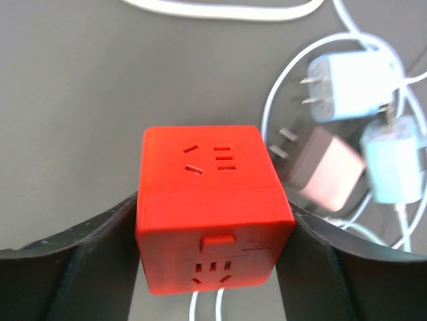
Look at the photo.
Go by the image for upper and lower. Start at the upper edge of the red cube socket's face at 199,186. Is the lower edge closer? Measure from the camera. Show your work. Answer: Normal (right, down, forward): (0.09, -0.71, -0.70)
Result: yes
